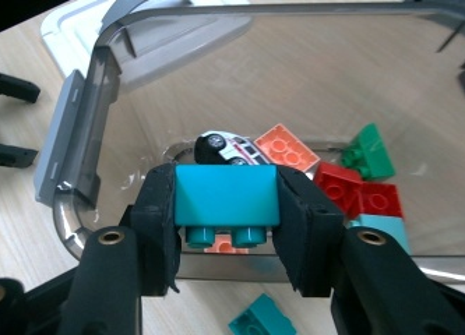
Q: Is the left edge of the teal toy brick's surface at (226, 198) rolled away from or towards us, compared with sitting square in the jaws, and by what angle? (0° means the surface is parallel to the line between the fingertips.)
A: 2 degrees towards us.
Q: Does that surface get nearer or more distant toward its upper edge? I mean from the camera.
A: More distant.
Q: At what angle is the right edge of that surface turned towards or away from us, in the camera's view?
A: 8 degrees away from us.
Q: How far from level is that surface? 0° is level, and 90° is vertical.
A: 13 degrees.
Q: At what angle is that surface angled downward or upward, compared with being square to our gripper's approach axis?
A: 34 degrees upward.
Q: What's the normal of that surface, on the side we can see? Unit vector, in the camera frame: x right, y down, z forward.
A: [0.15, -0.27, -0.95]
